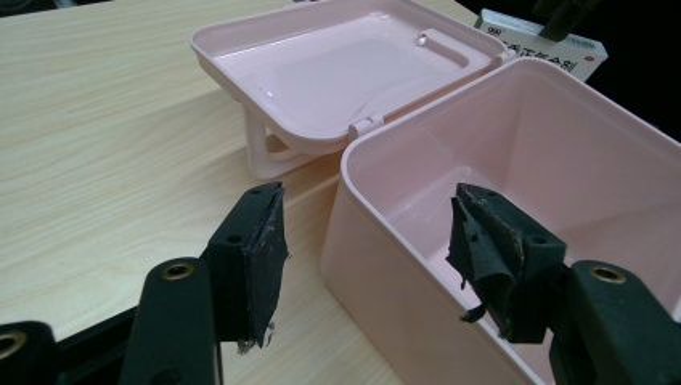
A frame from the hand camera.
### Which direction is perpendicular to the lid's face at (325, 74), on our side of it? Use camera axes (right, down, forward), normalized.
[0.11, -0.65, -0.75]

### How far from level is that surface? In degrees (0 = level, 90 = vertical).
6°

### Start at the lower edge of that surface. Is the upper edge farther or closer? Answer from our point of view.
farther

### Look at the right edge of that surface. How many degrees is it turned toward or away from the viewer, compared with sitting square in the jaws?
away from the viewer by 7°

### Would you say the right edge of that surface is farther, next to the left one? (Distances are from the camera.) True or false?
true

